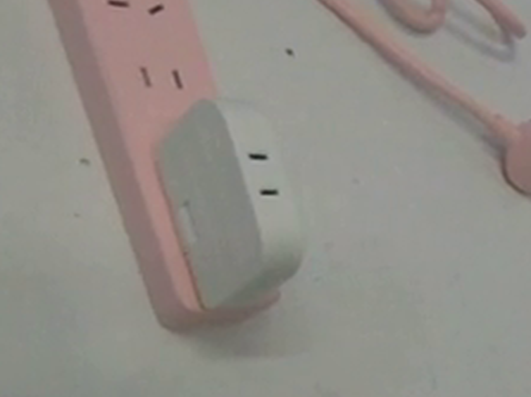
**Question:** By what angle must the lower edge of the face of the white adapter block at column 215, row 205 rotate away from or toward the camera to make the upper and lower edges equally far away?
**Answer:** Turn it 6° toward the camera.

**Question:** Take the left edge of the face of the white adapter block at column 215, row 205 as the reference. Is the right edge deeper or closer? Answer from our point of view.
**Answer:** Closer.

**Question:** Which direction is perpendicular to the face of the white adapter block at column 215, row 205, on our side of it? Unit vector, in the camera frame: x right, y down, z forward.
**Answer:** (-0.85, 0.04, -0.52)

